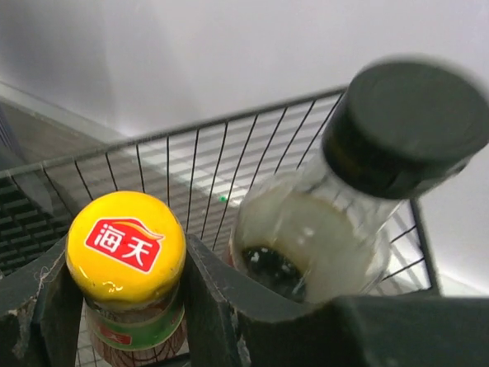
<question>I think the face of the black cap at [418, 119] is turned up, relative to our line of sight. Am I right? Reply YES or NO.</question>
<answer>YES</answer>
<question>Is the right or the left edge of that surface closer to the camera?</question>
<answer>left</answer>
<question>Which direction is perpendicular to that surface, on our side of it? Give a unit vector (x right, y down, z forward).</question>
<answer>(0.13, -0.47, -0.87)</answer>
